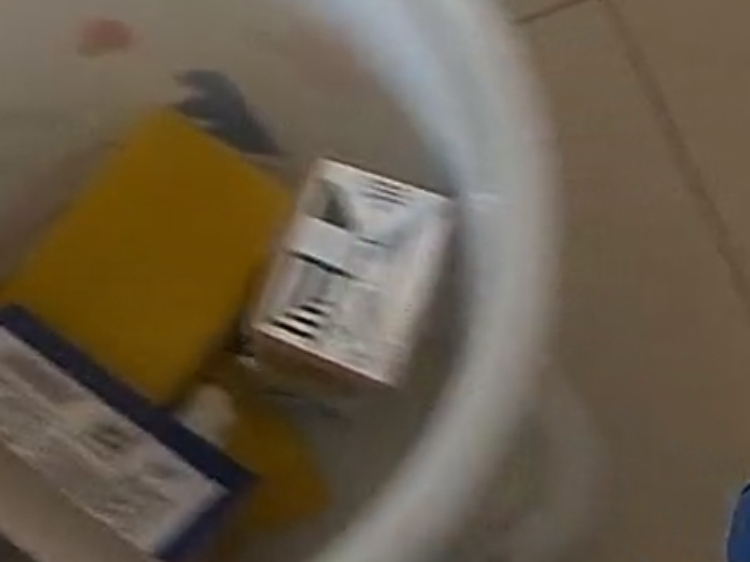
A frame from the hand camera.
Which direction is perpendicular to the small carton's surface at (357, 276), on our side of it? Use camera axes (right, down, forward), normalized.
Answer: (0.03, -0.20, -0.98)
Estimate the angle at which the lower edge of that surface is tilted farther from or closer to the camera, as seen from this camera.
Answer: 12° closer
